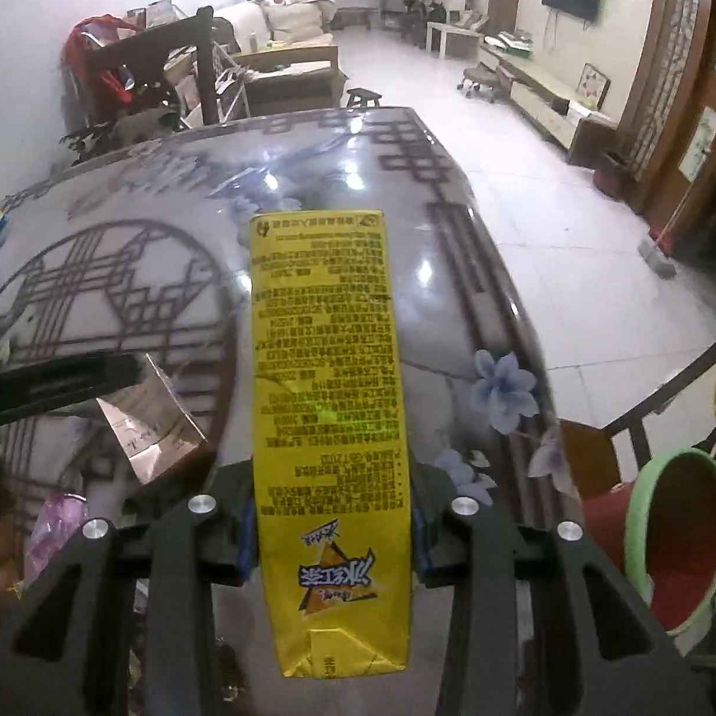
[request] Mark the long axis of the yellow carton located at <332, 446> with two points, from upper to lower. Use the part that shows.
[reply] <321, 210> and <343, 677>
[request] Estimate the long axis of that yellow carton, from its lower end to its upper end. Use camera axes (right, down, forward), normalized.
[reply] [-0.06, -0.98, 0.19]
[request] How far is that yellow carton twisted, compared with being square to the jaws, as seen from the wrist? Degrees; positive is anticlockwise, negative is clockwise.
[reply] 3
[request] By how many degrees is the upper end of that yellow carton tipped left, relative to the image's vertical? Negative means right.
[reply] 3
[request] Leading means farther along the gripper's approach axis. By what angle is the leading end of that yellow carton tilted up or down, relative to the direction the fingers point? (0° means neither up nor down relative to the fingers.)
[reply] Up by 62°
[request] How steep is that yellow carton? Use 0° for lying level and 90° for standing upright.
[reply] 18°
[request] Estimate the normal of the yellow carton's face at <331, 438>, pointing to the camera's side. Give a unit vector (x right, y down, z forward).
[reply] [0.08, -0.20, -0.98]
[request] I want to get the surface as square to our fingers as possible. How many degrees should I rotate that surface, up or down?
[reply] Turn it down by 28°
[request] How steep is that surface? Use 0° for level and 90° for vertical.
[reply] 18°
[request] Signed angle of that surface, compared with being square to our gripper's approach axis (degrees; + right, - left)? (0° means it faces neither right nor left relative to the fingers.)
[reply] 0
